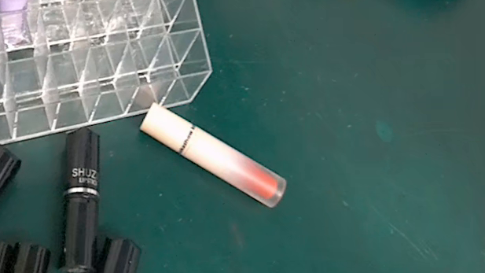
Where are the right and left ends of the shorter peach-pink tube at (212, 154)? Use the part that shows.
(281, 197) and (147, 113)
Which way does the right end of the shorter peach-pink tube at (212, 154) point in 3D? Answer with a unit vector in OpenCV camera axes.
x=0.85, y=0.50, z=0.17
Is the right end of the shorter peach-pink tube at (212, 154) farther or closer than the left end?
farther
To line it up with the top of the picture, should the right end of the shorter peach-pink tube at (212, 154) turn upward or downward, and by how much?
turn it upward by 32 degrees
